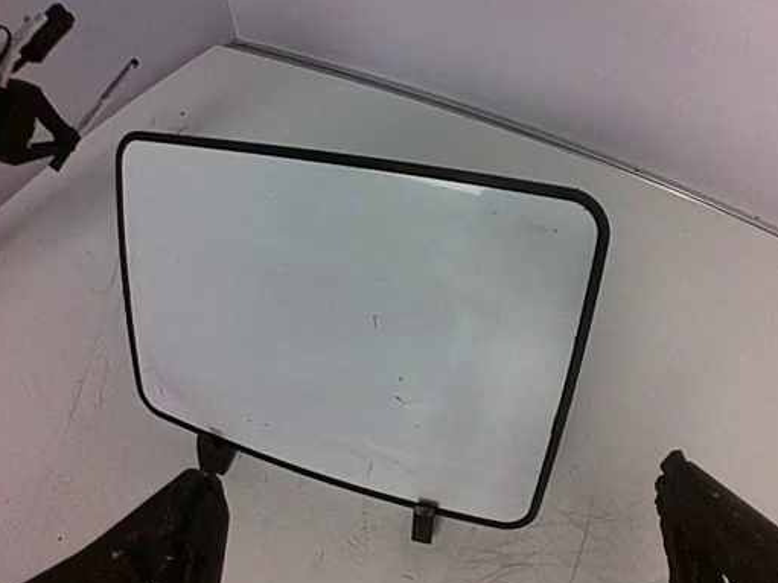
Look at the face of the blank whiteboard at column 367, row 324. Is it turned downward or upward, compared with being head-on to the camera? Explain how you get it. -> Normal (right, down, forward): (-0.33, 0.34, -0.88)
Result: Down
